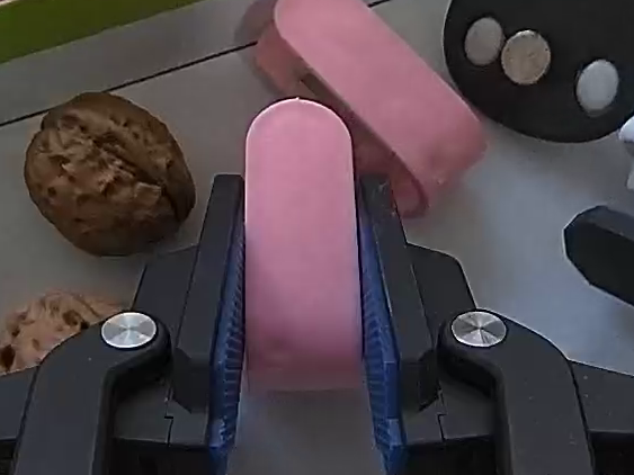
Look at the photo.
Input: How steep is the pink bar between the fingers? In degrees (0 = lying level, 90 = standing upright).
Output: 9 degrees.
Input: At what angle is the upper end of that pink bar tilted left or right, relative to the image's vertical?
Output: Left by 4 degrees.
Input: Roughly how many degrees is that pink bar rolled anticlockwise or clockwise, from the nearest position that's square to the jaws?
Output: Anticlockwise by 4 degrees.
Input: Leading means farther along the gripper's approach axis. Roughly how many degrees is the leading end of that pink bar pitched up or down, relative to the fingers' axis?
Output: Up by 47 degrees.
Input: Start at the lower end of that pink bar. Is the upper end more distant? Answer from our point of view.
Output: Yep.
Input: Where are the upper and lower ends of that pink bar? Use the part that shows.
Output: (293, 98) and (311, 390)
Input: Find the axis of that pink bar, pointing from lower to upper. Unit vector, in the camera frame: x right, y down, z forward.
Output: x=-0.07, y=-0.98, z=0.17
